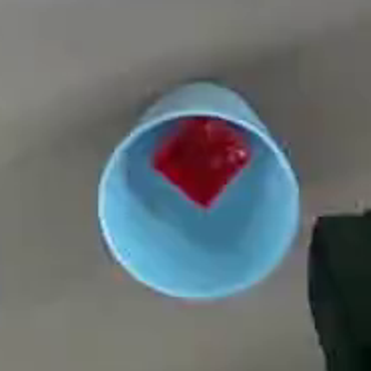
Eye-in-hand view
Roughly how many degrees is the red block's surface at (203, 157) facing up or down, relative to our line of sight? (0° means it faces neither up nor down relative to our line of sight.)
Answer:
Down by 15 deg.
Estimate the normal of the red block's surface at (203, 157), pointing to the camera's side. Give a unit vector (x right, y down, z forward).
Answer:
[0.06, 0.29, -0.96]
